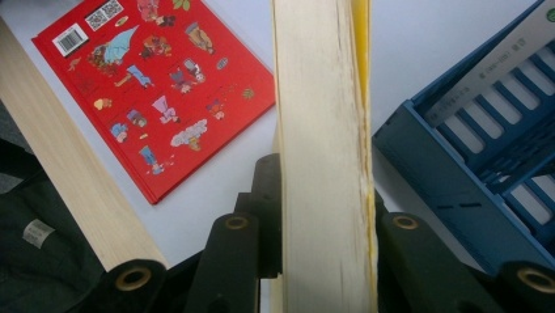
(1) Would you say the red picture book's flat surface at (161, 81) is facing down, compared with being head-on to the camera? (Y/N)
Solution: N
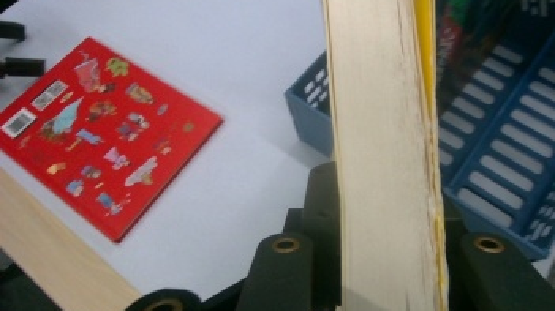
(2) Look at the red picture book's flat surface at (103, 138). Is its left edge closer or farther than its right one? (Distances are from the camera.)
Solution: Farther
